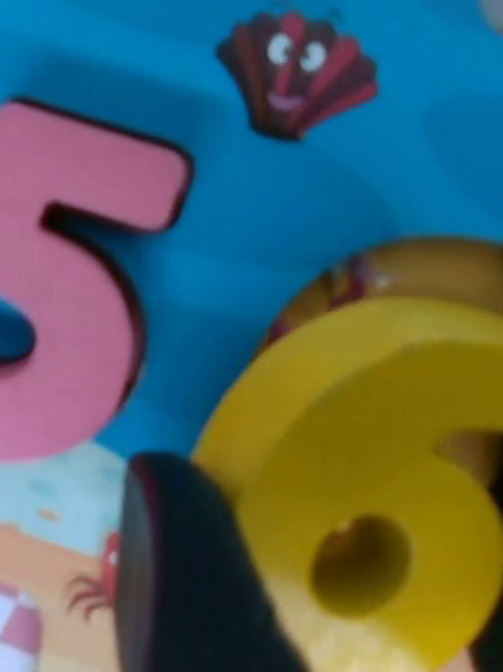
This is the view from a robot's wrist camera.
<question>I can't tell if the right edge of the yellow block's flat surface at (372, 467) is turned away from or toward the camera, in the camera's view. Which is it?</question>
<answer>Away</answer>
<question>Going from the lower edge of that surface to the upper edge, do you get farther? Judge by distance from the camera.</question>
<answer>No</answer>
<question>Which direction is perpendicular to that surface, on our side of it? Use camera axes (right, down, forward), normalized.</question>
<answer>x=0.35, y=0.30, z=-0.89</answer>
